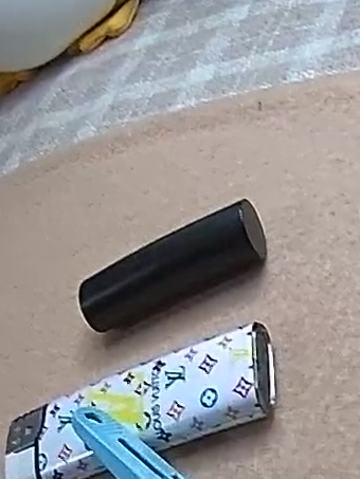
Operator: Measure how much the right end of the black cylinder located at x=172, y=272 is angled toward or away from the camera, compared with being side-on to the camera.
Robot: 23° toward.
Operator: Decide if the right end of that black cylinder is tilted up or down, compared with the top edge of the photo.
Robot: Up.
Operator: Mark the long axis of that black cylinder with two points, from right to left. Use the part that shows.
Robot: x=264, y=231 and x=83, y=319
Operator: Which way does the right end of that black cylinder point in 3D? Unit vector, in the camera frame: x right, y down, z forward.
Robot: [0.86, -0.37, -0.36]
